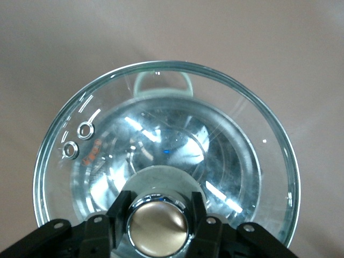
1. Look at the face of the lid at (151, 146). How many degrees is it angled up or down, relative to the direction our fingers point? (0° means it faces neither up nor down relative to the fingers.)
0°
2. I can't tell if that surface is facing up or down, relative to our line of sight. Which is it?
Down
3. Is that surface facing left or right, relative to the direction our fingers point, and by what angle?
2° right
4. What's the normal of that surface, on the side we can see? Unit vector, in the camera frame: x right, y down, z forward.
[0.02, 0.08, -1.00]
